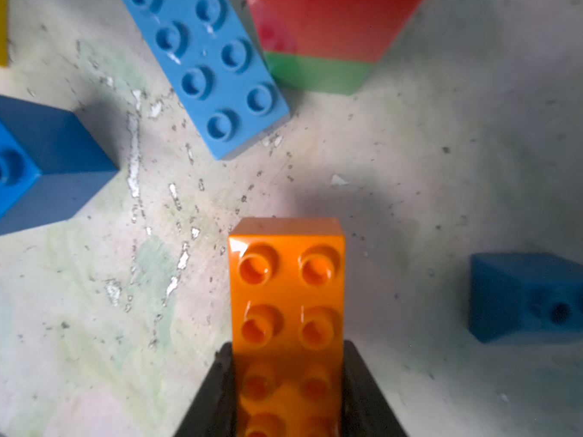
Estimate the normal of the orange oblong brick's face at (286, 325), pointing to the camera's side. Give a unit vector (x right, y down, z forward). (0.01, 0.15, -0.99)
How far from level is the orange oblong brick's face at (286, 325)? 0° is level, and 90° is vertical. 2°
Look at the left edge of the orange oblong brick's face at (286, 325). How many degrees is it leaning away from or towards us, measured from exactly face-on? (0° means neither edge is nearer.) 1° away
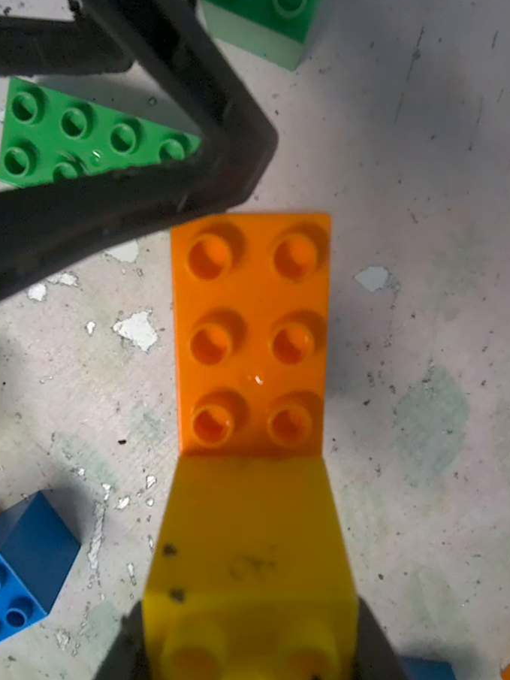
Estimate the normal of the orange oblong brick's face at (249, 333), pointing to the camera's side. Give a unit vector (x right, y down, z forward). (0.05, 0.20, -0.98)
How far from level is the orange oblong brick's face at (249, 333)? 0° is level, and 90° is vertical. 5°
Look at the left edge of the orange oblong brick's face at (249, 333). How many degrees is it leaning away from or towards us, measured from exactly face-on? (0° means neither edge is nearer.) 2° towards
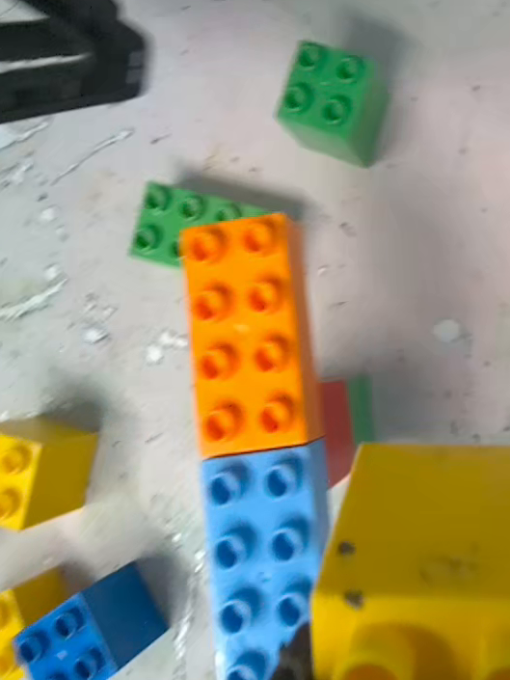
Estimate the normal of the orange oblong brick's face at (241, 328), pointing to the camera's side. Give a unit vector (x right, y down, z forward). (-0.33, -0.03, -0.94)
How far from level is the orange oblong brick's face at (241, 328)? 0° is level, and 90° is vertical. 1°
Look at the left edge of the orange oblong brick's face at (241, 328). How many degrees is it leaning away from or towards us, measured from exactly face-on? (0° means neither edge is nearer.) 21° away
